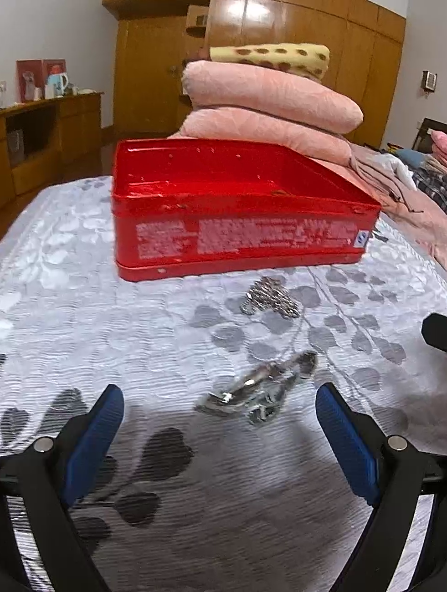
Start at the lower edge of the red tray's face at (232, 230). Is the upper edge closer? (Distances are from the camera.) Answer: yes
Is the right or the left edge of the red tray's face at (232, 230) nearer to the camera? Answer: the left edge
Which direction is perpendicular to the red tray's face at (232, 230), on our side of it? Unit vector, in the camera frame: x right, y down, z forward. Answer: x=0.30, y=0.65, z=-0.70
